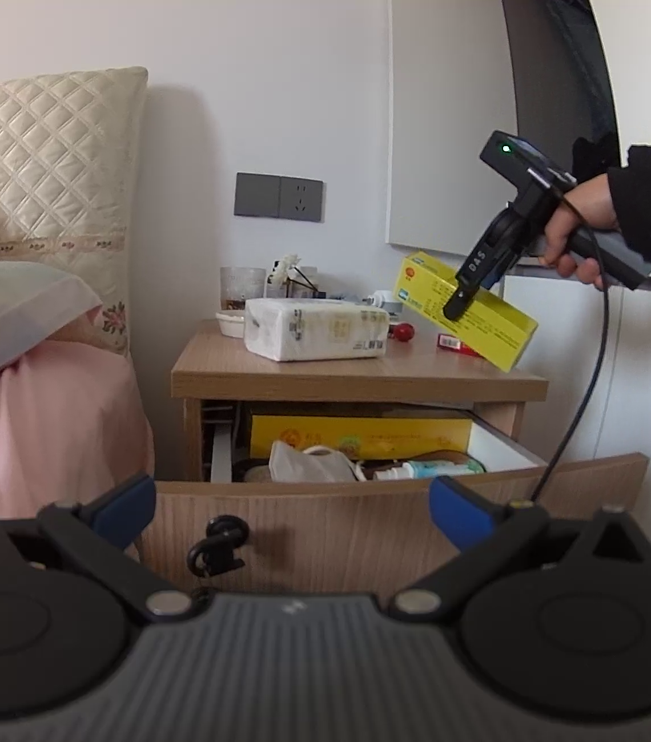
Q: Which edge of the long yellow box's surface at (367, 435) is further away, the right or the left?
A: the right edge
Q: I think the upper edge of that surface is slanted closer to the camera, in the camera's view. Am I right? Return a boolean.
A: true
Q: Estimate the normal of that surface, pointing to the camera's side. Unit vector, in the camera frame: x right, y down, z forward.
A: (0.31, 0.17, -0.93)
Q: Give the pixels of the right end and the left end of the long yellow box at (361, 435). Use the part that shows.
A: (471, 437) and (250, 430)
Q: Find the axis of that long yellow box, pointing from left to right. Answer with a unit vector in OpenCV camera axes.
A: (0.94, 0.09, 0.33)
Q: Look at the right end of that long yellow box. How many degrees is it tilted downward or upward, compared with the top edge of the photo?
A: 2° downward
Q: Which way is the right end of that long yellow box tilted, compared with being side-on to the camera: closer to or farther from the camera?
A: farther from the camera
